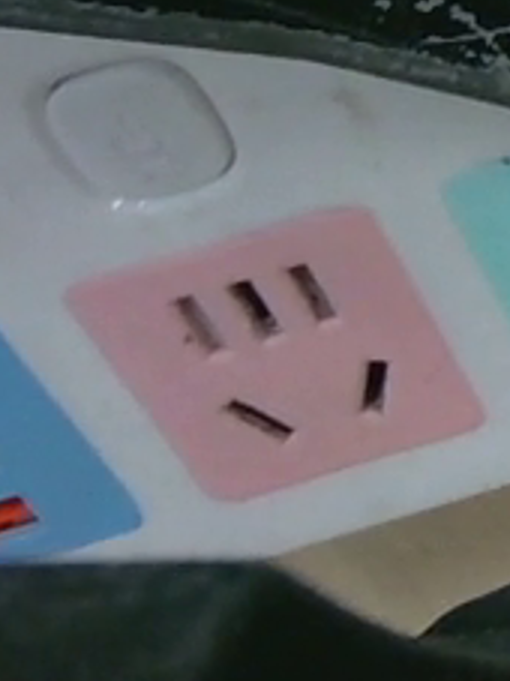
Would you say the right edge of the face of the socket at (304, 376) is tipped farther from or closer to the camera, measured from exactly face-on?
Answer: closer
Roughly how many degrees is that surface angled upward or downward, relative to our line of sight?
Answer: down by 37 degrees
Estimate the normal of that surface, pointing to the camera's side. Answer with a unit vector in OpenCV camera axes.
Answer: x=-0.28, y=0.56, z=-0.78
